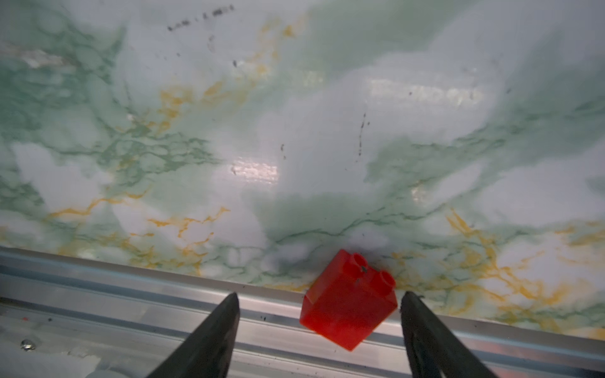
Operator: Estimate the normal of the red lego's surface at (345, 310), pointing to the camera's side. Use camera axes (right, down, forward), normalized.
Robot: [-0.18, 0.35, -0.92]
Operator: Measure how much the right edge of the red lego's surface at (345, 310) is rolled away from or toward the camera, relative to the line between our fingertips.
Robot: Toward the camera by 7 degrees
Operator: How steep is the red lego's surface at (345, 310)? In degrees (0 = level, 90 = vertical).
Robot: 2 degrees
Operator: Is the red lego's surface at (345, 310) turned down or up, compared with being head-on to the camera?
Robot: Down
